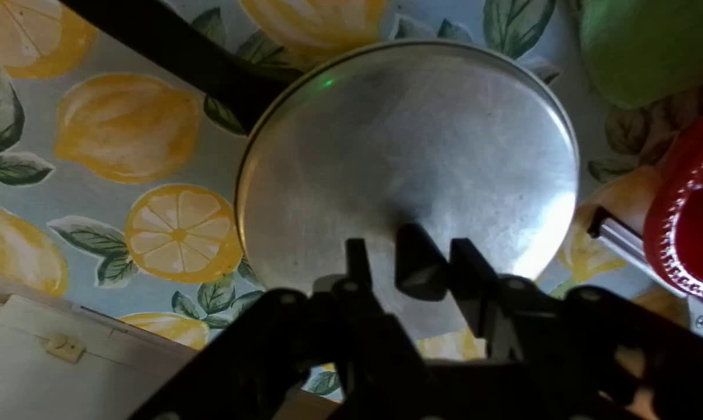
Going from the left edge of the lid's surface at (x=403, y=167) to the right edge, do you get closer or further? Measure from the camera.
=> Further.
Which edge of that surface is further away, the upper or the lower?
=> The lower edge.
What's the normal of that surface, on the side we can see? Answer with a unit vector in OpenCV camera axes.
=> (0.10, 0.44, -0.89)
